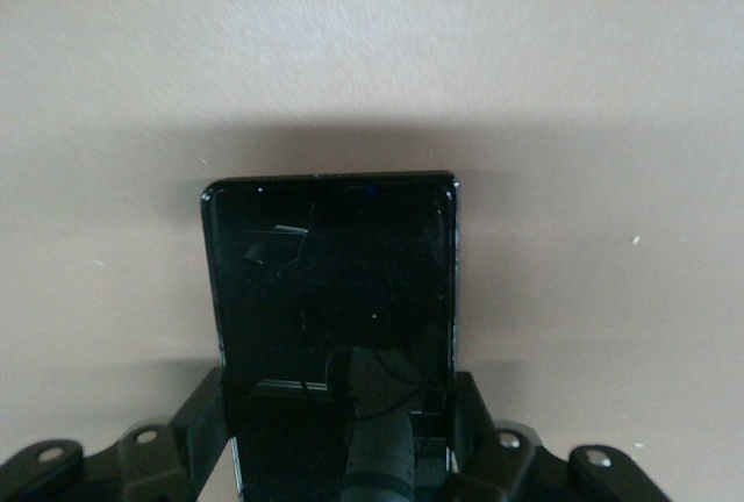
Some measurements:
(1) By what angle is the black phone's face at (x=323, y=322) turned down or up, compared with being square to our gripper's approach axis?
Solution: Down by 6°
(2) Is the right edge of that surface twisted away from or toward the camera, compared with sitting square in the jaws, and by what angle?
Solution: Toward by 4°
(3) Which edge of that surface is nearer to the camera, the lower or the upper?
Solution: Upper
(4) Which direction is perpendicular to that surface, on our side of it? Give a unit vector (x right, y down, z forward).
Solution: (-0.07, 0.28, -0.96)
